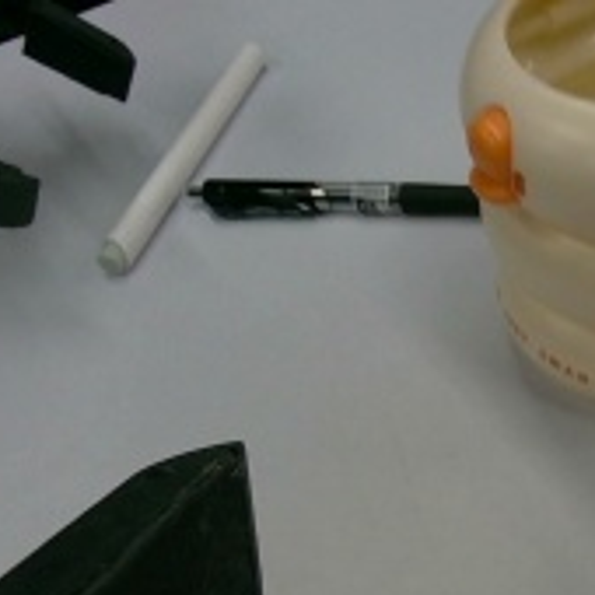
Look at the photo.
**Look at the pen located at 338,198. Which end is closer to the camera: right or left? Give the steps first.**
Ends: left 187,199; right 477,198
Axis, right to left (right, down, forward): [-0.88, -0.01, 0.47]
Result: right

